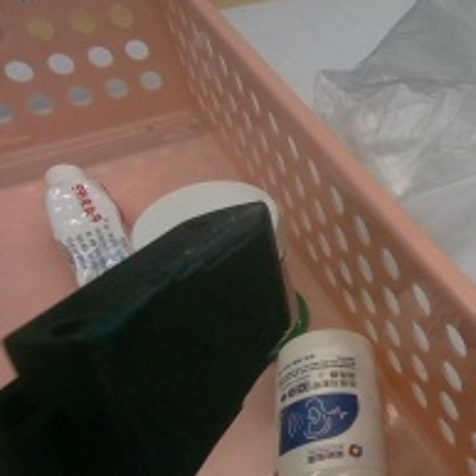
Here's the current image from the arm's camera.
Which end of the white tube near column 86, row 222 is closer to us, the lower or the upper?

The lower end.

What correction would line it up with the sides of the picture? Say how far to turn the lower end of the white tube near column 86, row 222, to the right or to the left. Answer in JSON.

{"turn": "left", "degrees": 24}

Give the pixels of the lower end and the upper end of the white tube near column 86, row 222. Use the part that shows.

column 110, row 277 and column 60, row 165

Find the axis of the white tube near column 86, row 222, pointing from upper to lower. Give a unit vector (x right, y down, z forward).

(0.35, 0.63, -0.70)

